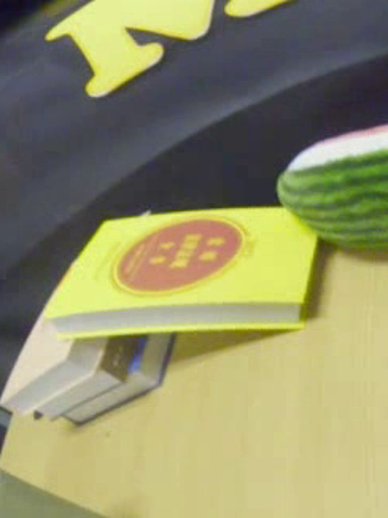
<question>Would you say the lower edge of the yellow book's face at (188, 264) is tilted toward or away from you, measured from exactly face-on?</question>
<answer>toward</answer>
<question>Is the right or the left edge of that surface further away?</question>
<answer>left</answer>
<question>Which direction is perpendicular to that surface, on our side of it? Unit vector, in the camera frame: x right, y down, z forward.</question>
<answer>[-0.19, -0.77, -0.61]</answer>
